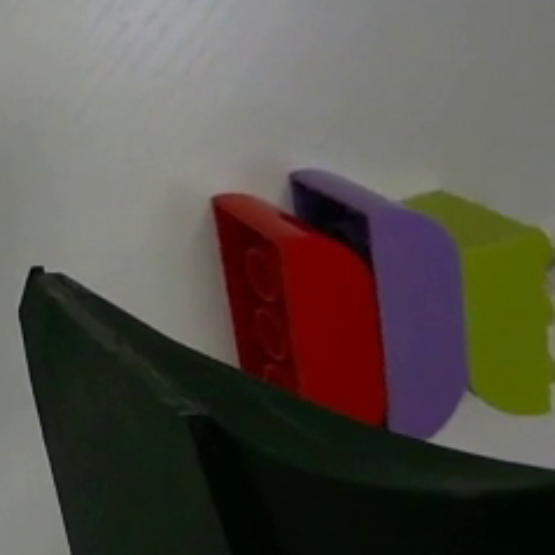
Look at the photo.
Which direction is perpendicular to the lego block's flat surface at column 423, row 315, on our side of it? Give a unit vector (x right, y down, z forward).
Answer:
[0.48, 0.35, -0.80]
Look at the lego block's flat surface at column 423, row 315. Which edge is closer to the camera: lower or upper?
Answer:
Upper
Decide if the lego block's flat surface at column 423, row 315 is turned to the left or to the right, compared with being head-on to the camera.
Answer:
Right
